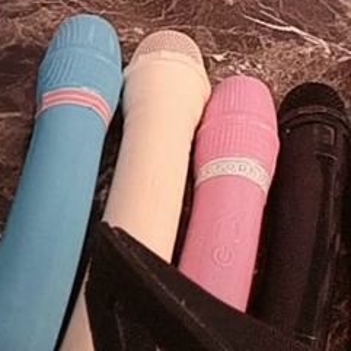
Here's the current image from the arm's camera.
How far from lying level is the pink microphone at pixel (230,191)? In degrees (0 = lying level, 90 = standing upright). 7°
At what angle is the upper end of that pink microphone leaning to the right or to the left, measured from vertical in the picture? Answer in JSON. {"direction": "right", "degrees": 7}
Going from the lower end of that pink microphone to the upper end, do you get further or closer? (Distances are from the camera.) Further
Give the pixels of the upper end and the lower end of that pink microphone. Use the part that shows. (239,76) and (209,306)
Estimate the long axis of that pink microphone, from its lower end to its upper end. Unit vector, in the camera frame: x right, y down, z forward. [0.14, -0.82, 0.55]
